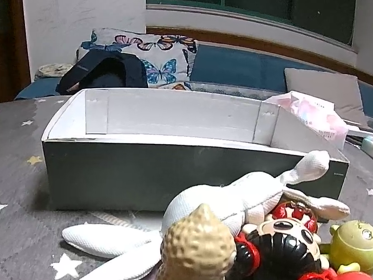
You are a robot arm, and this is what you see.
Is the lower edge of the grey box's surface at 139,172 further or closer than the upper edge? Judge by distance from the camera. further
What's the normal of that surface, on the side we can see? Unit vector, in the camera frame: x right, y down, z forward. x=0.11, y=0.42, z=-0.90
